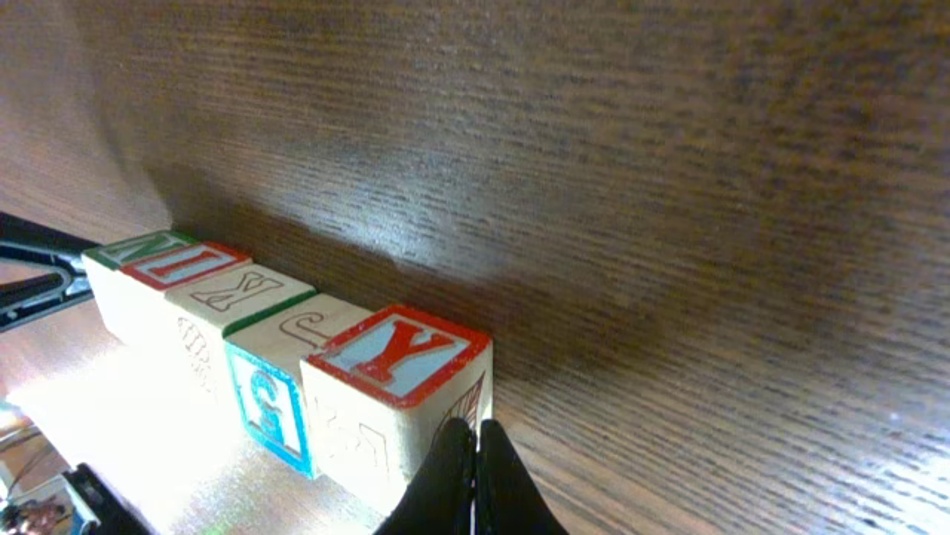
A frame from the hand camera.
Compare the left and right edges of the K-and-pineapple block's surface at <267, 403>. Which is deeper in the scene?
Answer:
left
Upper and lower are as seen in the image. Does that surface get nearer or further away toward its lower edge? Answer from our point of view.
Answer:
further away
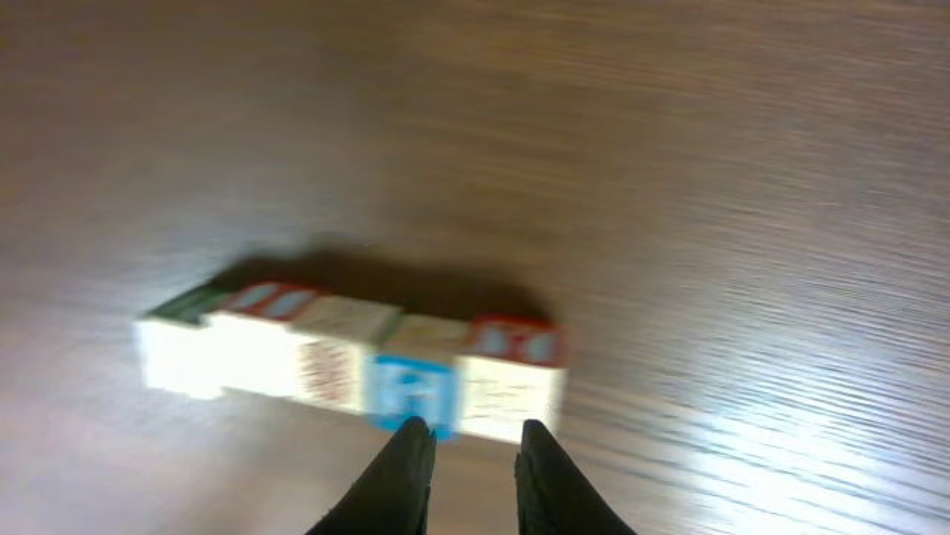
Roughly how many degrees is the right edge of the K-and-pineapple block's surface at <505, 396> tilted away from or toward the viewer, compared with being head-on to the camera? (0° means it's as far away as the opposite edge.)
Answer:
9° toward
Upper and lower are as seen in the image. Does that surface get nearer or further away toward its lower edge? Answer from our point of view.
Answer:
further away
